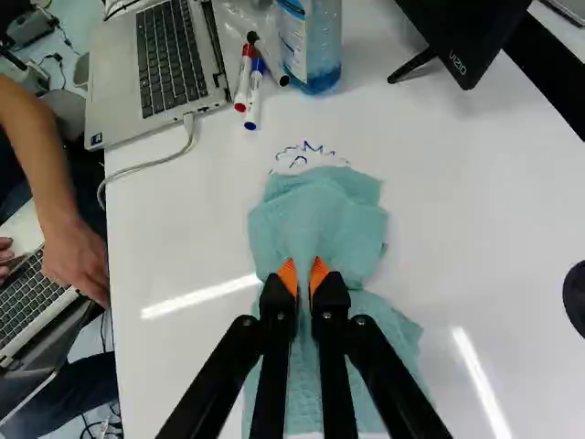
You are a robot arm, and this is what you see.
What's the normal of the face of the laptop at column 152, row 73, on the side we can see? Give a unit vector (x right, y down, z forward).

x=-0.13, y=-0.32, z=-0.94

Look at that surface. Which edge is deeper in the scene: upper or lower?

the upper edge

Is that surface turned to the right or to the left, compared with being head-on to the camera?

to the left

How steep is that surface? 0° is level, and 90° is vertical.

1 degree

